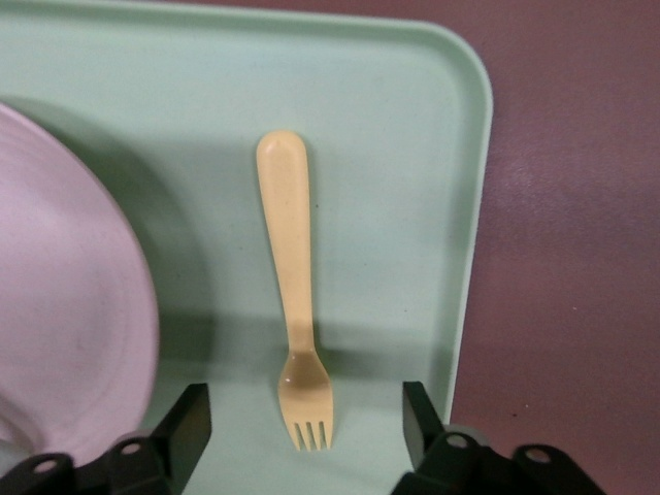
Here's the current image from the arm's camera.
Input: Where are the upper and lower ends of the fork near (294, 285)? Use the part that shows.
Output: (279, 131) and (309, 450)
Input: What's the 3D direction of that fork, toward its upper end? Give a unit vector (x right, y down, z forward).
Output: (-0.07, -0.98, -0.17)
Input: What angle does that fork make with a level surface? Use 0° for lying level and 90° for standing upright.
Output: 0 deg
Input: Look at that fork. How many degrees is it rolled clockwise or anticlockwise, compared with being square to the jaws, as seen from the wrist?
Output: anticlockwise by 3 deg
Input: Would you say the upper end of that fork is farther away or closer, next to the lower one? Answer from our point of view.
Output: closer
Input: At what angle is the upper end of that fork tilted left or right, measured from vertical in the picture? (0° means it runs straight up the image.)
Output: left by 5 deg
